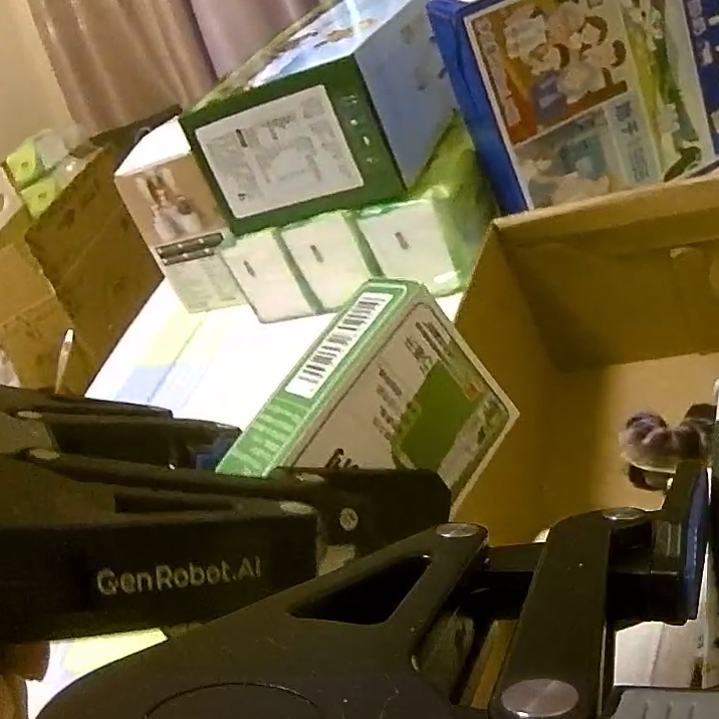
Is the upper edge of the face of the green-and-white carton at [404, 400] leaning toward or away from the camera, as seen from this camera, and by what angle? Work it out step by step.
Normal (right, down, forward): x=0.49, y=0.02, z=-0.87
Result: toward the camera by 3°
